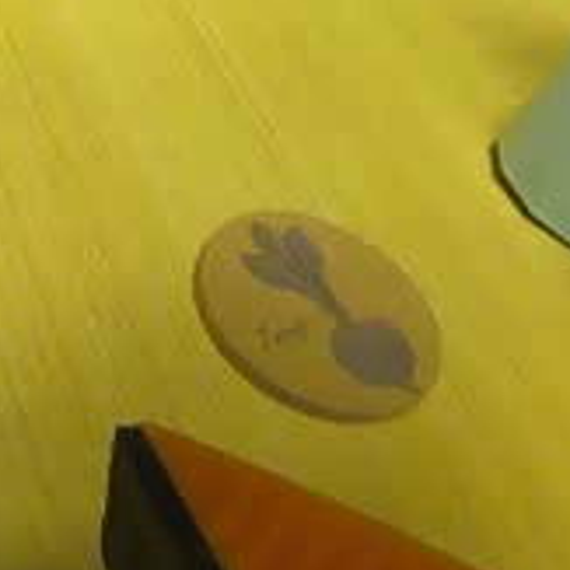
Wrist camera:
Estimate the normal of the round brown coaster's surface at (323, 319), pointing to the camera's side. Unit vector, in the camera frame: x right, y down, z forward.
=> [0.50, -0.59, -0.63]
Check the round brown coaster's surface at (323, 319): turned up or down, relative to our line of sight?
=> Up
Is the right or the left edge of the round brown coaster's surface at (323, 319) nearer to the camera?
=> The left edge
